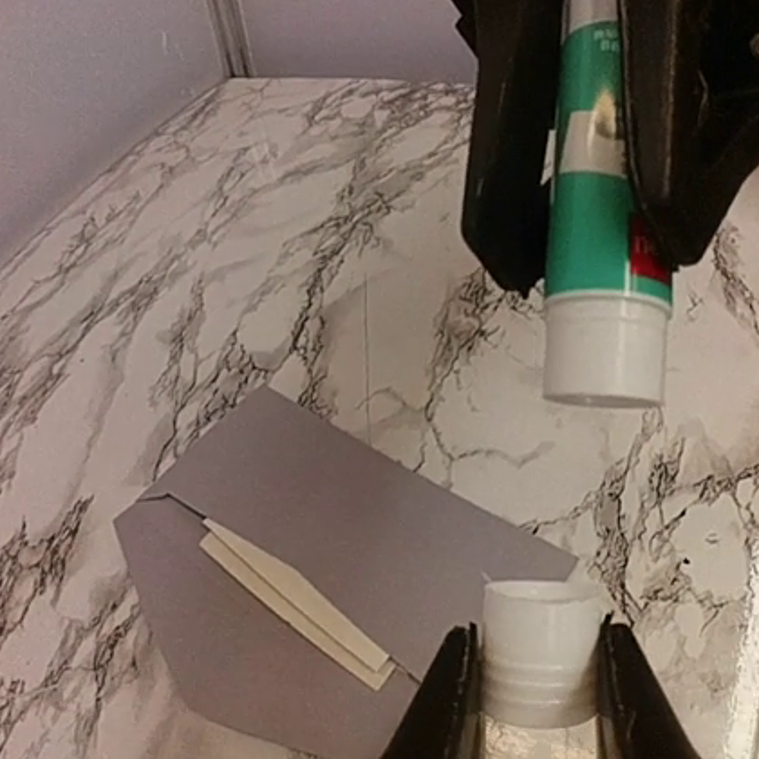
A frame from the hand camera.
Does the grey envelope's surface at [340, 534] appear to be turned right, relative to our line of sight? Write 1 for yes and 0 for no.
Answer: 0
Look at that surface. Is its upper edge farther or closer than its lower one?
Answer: Farther.
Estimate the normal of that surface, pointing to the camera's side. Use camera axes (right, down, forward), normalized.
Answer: x=-0.19, y=-0.62, z=-0.76
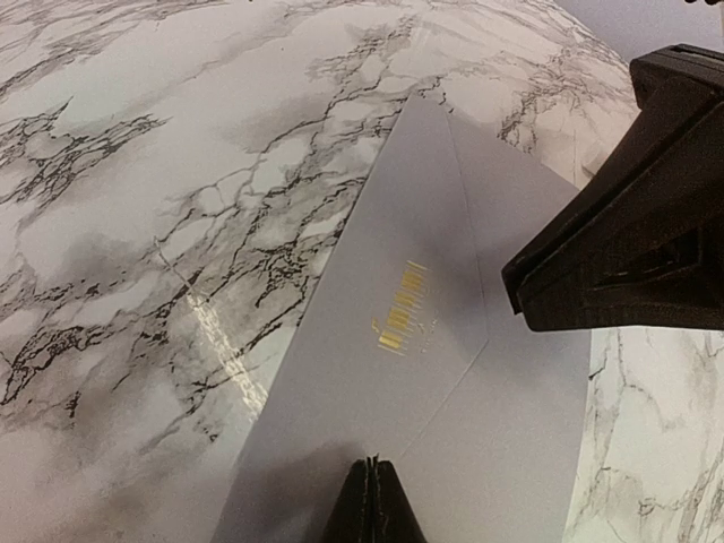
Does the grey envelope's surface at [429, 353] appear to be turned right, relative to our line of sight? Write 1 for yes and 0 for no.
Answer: 1
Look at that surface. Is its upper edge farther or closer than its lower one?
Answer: Farther.
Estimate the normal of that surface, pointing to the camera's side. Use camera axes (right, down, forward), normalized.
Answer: x=0.24, y=-0.45, z=-0.86
